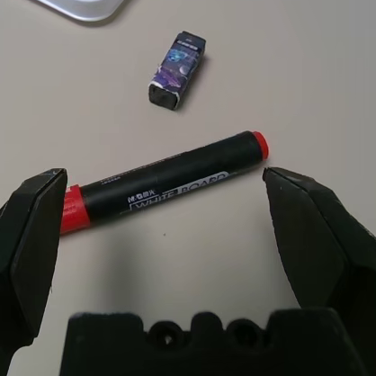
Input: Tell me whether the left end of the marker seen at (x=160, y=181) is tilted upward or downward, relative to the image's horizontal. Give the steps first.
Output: Ends: left (x=56, y=218); right (x=266, y=143)
Result: down
